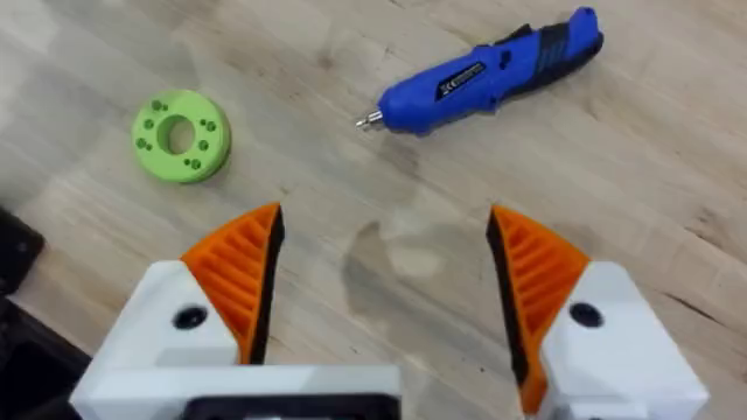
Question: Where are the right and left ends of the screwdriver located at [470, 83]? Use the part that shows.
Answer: [602, 31] and [357, 128]

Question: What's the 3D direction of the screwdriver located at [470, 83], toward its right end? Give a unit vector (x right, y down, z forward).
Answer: (0.93, -0.36, -0.05)

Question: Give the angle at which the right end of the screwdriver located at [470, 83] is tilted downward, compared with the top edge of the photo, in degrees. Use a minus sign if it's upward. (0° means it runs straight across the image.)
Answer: -21

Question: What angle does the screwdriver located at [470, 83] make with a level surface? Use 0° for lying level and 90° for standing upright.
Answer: 1 degree.

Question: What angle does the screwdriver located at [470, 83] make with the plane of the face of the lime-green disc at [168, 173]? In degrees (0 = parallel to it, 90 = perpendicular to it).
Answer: 1 degree.

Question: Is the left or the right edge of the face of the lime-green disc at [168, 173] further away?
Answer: Left.

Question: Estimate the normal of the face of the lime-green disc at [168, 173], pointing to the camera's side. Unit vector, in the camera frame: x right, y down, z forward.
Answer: (-0.08, -0.01, -1.00)

